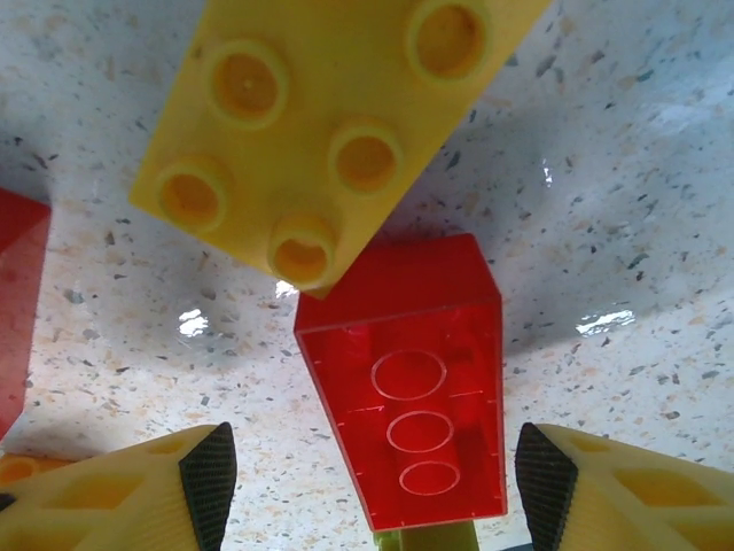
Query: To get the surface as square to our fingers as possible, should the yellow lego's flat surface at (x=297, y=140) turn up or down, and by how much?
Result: turn it up by 7°
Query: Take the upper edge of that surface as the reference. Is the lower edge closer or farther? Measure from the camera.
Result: farther
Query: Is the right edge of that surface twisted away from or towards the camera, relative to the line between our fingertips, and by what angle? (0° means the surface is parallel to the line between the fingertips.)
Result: away by 2°
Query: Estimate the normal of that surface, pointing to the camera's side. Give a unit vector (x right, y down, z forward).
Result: x=0.04, y=0.54, z=-0.84
